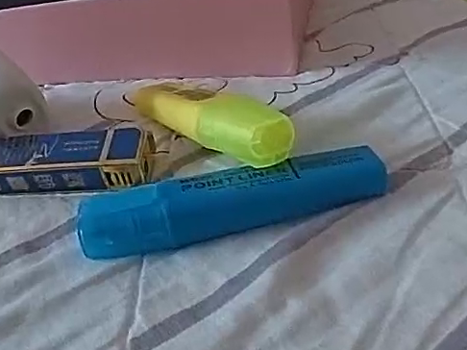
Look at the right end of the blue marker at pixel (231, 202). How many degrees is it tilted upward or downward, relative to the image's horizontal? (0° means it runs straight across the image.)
13 degrees upward
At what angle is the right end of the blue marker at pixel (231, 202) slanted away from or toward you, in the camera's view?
8 degrees away from me
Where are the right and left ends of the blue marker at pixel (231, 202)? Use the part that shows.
(385, 168) and (78, 238)
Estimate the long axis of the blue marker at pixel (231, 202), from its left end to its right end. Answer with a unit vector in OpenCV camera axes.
x=0.97, y=-0.22, z=0.14
